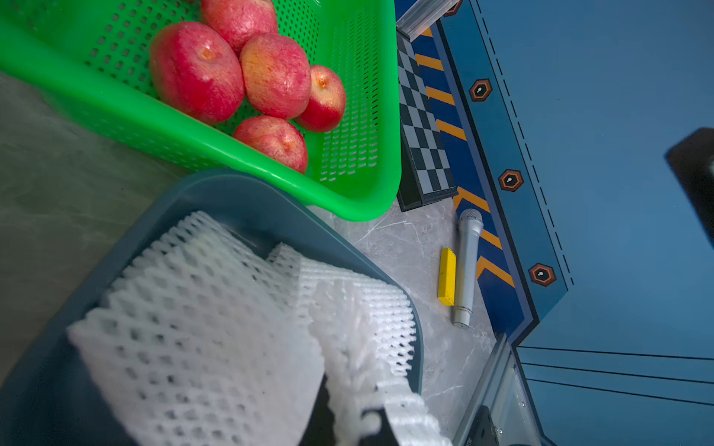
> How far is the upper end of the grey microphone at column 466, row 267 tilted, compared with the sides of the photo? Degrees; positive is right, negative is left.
5
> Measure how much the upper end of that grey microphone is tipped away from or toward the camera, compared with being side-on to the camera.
31 degrees away from the camera
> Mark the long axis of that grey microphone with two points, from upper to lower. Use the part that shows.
column 471, row 208 and column 461, row 328
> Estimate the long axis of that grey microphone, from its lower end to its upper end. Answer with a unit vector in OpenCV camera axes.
(0.32, -0.79, 0.53)
